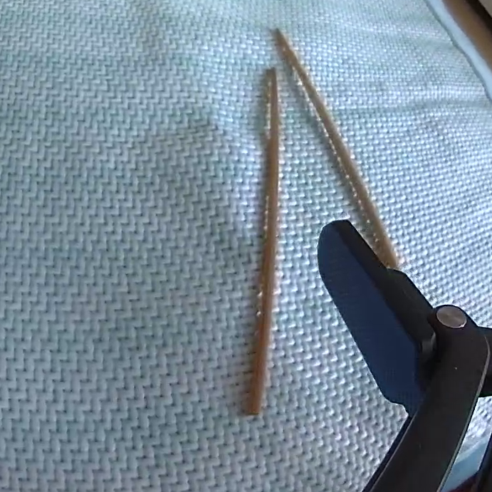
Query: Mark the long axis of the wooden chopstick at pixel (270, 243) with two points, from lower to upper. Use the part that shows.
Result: (254, 415) and (271, 68)
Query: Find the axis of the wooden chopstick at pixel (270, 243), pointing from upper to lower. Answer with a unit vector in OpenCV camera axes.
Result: (-0.06, 0.90, -0.44)
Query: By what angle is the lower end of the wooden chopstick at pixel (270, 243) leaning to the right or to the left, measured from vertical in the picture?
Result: 3 deg to the left
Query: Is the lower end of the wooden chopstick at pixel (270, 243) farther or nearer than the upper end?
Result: nearer
